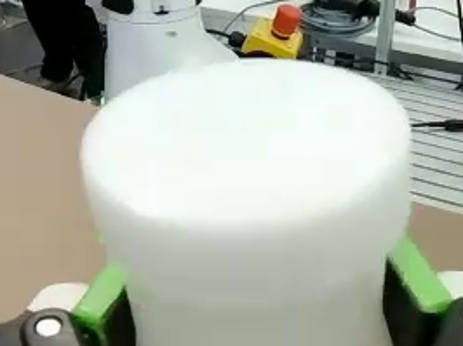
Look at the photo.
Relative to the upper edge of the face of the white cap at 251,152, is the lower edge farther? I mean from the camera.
nope
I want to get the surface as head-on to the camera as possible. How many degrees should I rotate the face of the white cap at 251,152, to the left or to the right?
turn it to the right by 7 degrees
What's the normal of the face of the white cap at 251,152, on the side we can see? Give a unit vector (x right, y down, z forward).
x=-0.08, y=-0.83, z=-0.56
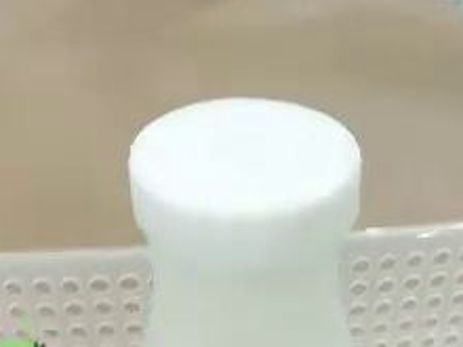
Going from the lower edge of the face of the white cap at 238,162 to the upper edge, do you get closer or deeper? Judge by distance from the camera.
deeper
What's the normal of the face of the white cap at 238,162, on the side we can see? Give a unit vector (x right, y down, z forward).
x=-0.01, y=-0.84, z=-0.55
